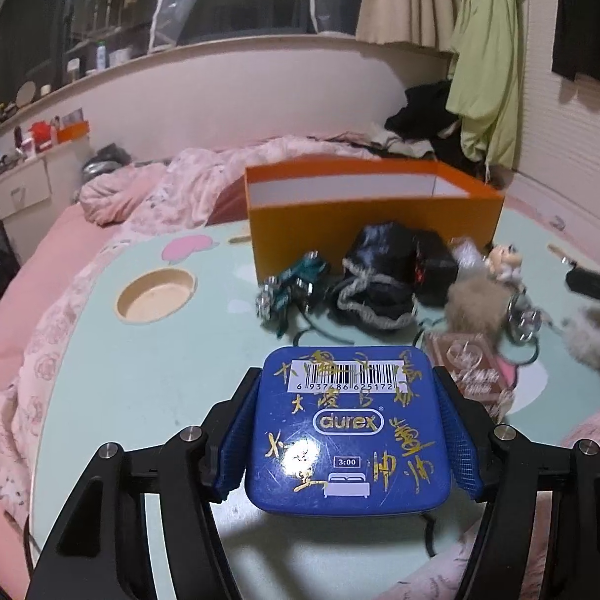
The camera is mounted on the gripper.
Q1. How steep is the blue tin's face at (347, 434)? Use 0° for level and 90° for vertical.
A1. 8 degrees

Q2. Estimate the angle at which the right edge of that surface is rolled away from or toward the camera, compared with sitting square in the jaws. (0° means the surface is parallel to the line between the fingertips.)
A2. 1 degree toward

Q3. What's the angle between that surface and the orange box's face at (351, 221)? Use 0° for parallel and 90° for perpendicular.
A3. 84 degrees

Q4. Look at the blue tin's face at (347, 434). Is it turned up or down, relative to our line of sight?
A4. Up

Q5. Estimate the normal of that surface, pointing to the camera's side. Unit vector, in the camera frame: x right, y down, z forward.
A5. x=-0.11, y=-0.69, z=-0.71

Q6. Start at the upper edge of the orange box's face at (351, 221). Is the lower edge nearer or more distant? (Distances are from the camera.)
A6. More distant

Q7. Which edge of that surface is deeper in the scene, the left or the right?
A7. Right

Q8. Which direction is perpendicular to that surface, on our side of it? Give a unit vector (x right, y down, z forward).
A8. x=0.19, y=0.61, z=-0.77

